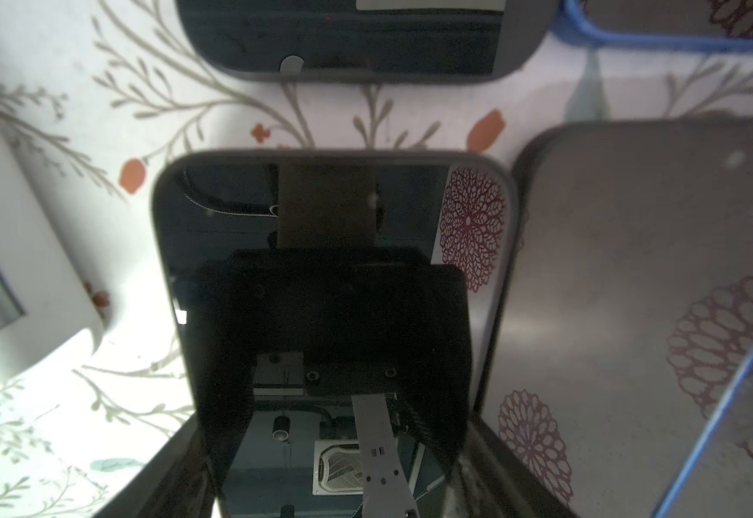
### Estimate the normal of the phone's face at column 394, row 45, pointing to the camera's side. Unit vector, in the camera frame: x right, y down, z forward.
x=0.11, y=0.41, z=-0.91

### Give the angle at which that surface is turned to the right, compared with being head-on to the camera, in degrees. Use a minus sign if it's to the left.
9

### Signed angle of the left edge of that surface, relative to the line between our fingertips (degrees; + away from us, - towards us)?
1

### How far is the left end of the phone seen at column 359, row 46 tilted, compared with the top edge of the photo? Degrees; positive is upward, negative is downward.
-1

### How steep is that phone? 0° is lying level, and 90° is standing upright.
2 degrees

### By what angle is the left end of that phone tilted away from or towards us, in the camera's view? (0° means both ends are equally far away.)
towards by 4 degrees

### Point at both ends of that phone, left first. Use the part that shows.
column 187, row 50 and column 546, row 42

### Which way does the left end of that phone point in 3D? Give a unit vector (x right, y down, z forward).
x=-0.99, y=0.01, z=-0.12

